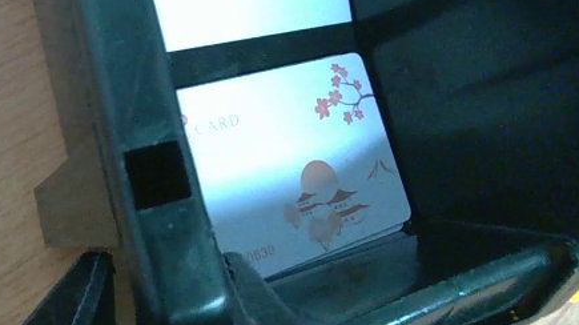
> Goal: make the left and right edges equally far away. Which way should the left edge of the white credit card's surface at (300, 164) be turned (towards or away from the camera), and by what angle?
turn it away from the camera by 33°
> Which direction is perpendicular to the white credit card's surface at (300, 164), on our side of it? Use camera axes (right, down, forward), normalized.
[0.52, -0.12, -0.85]
